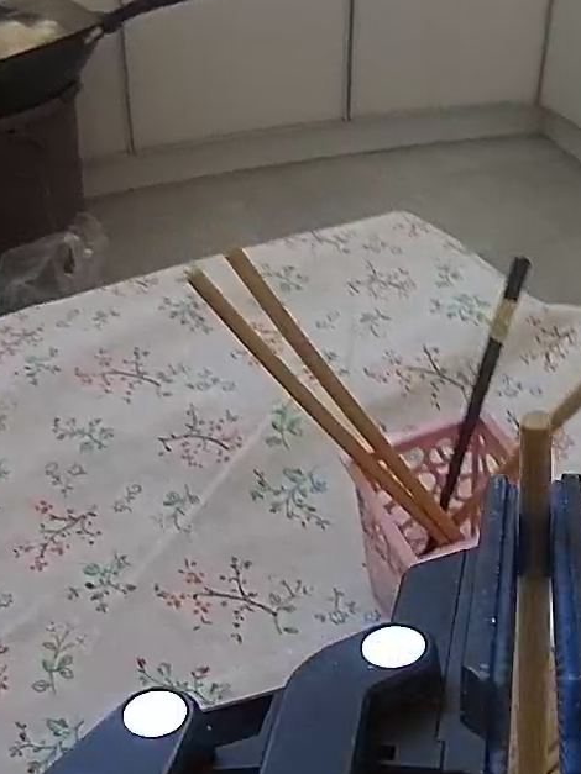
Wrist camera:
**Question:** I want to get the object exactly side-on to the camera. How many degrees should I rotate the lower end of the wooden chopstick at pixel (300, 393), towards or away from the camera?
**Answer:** Turn it towards the camera by 5 degrees.

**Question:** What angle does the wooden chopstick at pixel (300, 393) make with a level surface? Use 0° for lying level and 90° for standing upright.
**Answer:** 40 degrees.

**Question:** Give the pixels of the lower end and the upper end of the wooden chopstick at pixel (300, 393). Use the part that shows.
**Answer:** (416, 511) and (188, 269)

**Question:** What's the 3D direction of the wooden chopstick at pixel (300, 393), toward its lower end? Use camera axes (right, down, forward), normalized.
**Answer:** [0.69, 0.72, 0.07]

